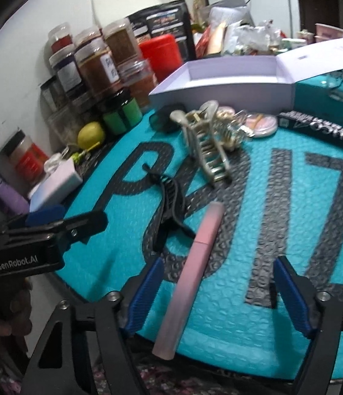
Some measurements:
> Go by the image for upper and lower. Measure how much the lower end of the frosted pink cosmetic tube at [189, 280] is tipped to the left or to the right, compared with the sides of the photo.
20° left.
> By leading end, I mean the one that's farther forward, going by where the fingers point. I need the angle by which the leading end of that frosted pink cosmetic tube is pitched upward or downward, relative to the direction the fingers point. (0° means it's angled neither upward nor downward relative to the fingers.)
44° up.
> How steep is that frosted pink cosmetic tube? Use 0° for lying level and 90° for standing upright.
1°.
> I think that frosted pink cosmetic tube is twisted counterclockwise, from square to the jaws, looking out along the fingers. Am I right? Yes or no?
No.
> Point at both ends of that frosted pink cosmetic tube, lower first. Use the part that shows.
[161, 358] and [218, 201]
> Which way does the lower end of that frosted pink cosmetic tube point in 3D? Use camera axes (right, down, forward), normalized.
(-0.41, 0.80, -0.44)
